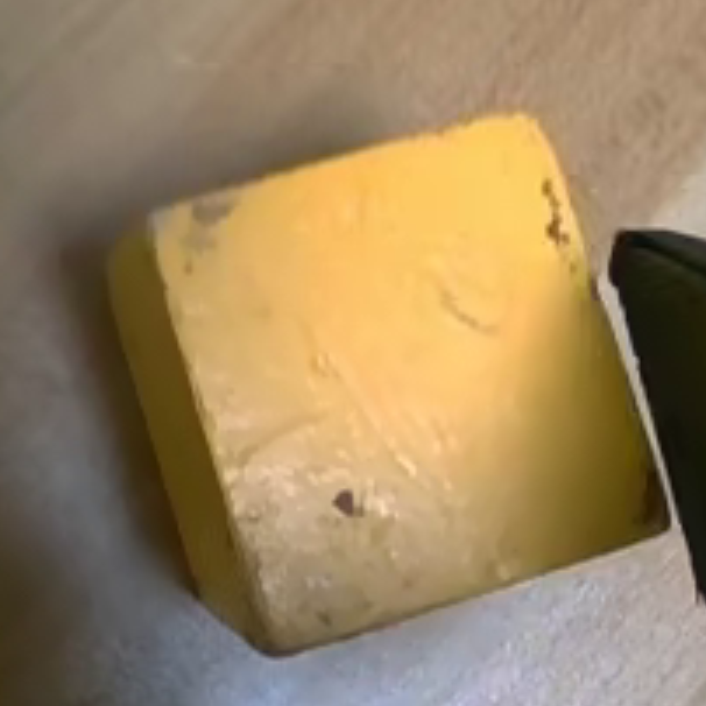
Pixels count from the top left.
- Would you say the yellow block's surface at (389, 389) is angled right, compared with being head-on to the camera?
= Yes.
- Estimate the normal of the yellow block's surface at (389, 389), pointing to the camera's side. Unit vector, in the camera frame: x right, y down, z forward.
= (0.26, -0.06, -0.96)
